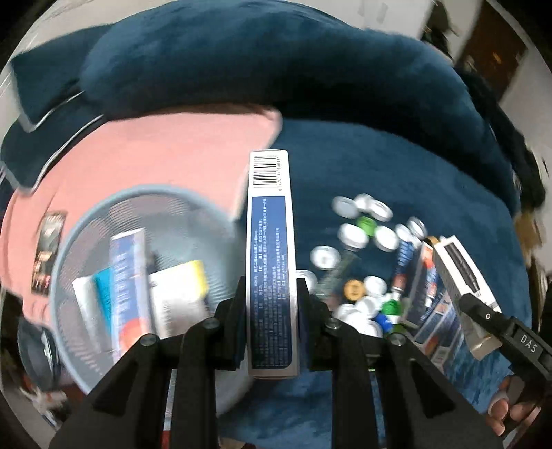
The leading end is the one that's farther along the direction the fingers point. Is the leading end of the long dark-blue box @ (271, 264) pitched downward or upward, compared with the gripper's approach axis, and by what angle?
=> Up by 48 deg.
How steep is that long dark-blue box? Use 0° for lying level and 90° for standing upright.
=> 5 deg.
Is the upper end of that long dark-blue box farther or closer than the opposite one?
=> Farther.
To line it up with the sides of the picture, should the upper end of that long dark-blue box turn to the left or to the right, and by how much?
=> Turn it right by 1 deg.
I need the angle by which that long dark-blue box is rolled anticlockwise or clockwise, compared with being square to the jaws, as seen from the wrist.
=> Anticlockwise by 1 deg.
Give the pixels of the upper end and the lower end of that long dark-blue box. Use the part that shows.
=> (270, 149) and (272, 379)
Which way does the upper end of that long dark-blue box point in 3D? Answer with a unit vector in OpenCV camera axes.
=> x=-0.02, y=-0.88, z=0.47
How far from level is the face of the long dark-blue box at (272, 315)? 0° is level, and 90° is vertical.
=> 9 deg.
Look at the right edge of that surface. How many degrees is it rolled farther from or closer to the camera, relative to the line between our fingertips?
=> Closer by 1 deg.
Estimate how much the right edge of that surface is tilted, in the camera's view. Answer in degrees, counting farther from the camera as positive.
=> -1
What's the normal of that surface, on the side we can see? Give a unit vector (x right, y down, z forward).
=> x=0.00, y=-0.51, z=-0.86
